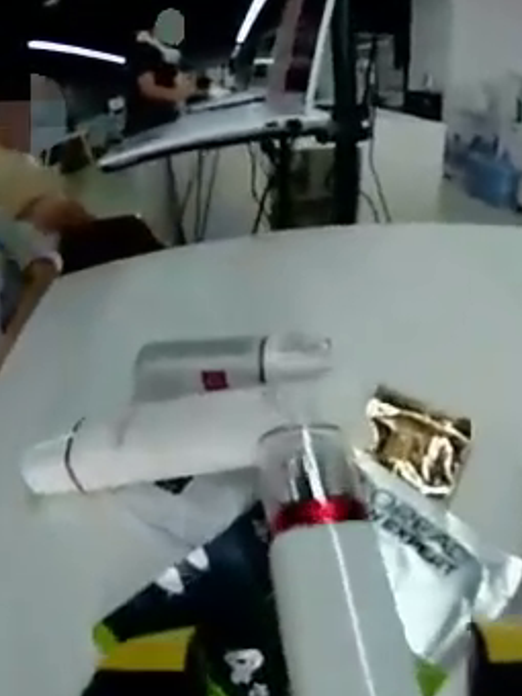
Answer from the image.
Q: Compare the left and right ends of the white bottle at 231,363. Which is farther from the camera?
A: The left end
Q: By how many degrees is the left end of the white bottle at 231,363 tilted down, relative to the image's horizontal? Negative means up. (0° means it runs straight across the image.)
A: 6
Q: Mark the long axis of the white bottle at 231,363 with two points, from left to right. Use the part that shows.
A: 131,375 and 331,354
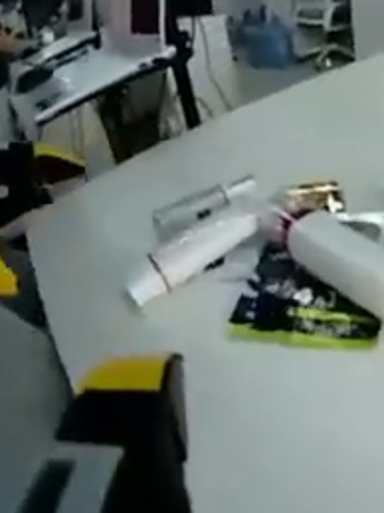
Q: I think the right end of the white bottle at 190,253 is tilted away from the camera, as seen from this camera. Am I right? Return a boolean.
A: True
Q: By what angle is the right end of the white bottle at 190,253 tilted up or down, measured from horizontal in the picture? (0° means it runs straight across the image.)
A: 34 degrees up
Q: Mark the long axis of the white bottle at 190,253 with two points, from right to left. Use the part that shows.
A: 255,211 and 127,296
